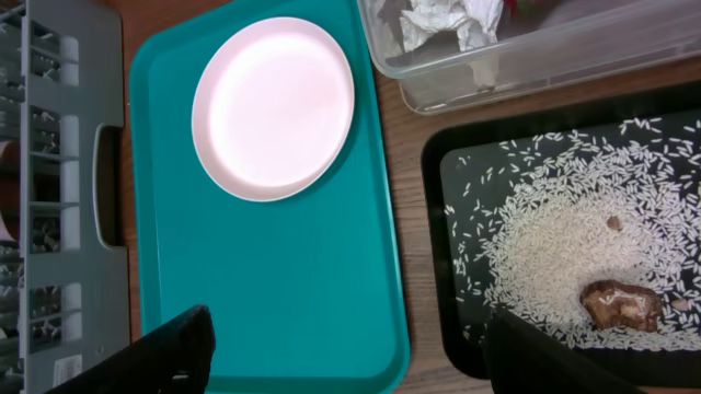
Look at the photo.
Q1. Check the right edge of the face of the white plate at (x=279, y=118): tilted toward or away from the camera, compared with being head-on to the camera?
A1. Toward.

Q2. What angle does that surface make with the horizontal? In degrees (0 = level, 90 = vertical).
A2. 1°.

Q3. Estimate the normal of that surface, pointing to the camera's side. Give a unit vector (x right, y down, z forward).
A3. x=-0.32, y=-0.05, z=-0.95

